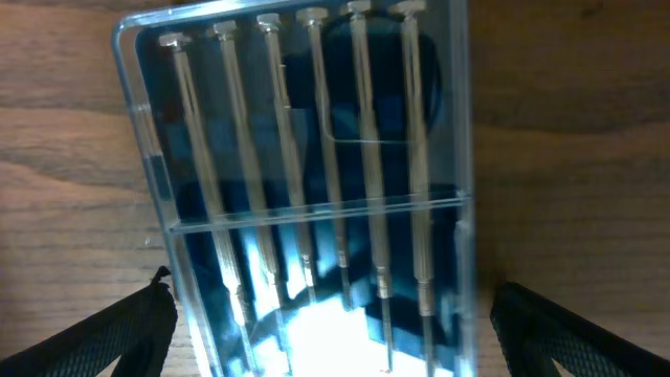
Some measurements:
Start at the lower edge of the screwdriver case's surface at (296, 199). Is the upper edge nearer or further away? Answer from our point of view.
nearer
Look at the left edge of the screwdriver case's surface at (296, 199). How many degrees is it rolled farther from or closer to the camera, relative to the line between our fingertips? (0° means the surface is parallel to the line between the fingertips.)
2° farther from the camera
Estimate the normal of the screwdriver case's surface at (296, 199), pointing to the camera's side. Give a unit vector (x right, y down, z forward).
[-0.04, 0.24, -0.97]
